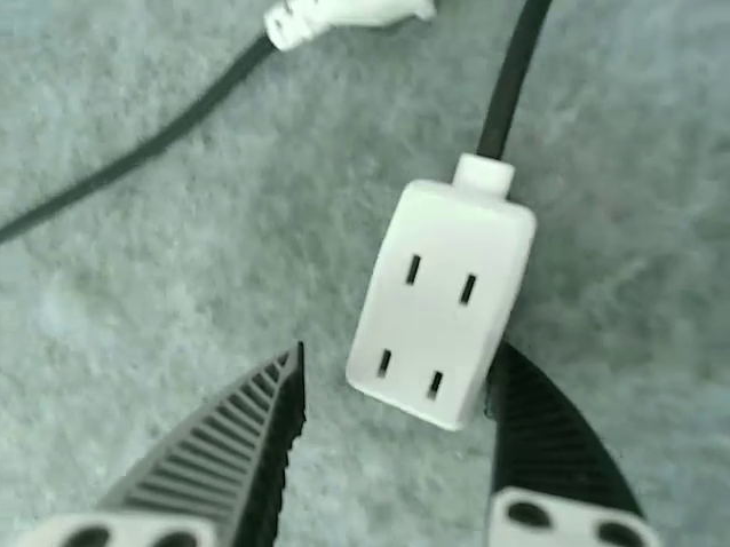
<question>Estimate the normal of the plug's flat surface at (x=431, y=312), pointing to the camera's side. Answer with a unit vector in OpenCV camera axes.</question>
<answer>x=-0.33, y=0.15, z=-0.93</answer>
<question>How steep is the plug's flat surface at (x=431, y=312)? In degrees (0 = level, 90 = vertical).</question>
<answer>3 degrees</answer>
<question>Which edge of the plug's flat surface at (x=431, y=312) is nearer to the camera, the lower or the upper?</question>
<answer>Upper</answer>
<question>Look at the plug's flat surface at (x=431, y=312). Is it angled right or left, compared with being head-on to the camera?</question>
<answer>Left</answer>
